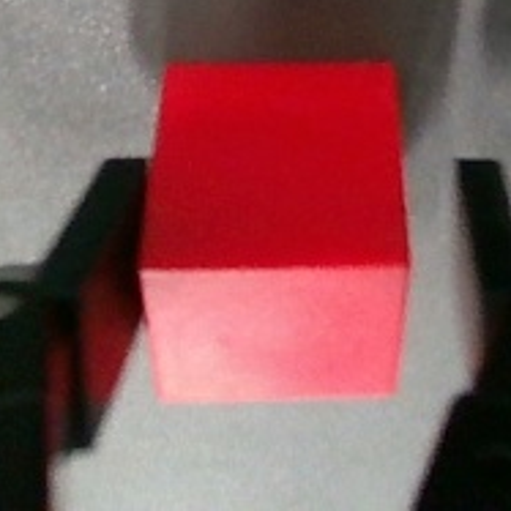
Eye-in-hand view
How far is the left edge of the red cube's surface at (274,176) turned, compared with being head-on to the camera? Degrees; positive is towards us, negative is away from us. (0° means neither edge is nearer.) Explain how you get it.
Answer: Normal (right, down, forward): (-0.03, -0.53, -0.85)
Result: -1
